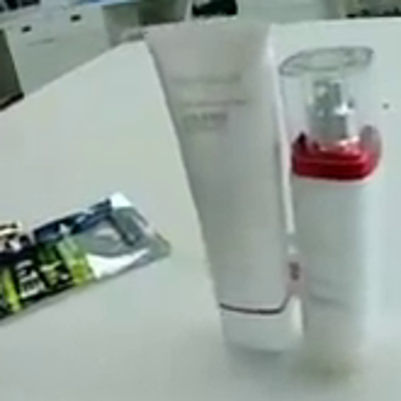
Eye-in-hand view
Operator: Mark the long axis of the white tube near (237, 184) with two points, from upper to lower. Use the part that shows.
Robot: (202, 17) and (263, 353)
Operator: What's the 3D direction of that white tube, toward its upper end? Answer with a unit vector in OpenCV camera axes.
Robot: [-0.19, -0.89, -0.41]
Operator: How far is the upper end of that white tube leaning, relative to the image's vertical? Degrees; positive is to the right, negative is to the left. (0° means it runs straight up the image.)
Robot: -10
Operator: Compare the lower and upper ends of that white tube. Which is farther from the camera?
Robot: The lower end
